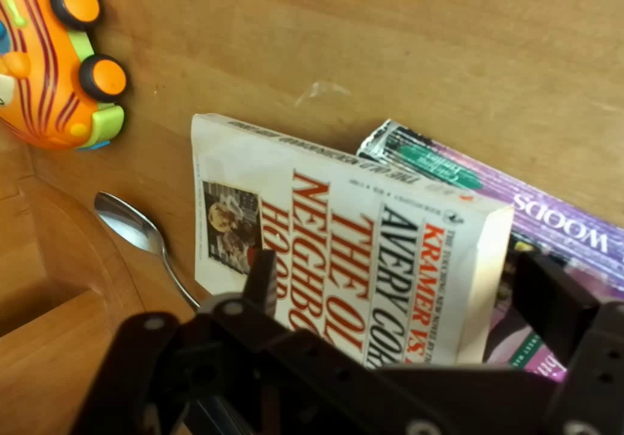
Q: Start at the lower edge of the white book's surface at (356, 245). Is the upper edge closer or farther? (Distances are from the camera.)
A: closer
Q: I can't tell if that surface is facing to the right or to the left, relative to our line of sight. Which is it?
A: left
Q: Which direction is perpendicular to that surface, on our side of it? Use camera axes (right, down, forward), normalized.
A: (-0.65, 0.27, -0.71)
